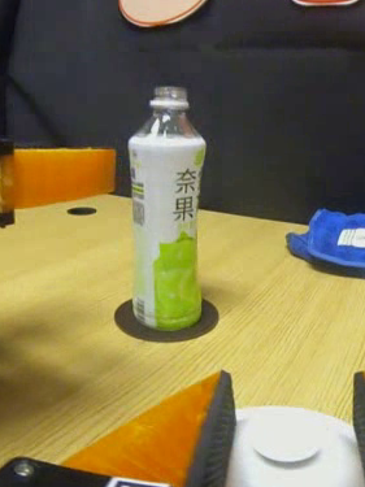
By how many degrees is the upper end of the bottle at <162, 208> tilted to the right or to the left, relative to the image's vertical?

0 degrees

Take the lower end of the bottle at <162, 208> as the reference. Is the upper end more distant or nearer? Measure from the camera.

nearer

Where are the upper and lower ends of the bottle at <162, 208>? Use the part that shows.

<167, 87> and <166, 330>

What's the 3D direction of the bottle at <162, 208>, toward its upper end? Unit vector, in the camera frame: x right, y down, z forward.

[0.00, -0.96, -0.29]

